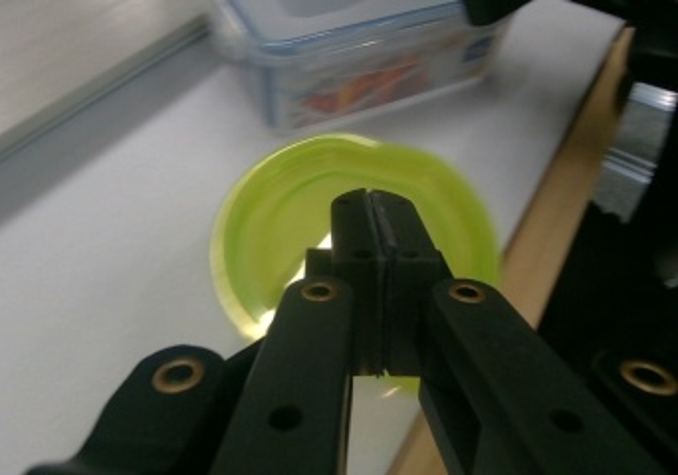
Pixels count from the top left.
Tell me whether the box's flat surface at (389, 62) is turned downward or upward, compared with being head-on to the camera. Downward
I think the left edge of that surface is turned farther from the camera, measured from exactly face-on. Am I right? No
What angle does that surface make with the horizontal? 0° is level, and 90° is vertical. 82 degrees
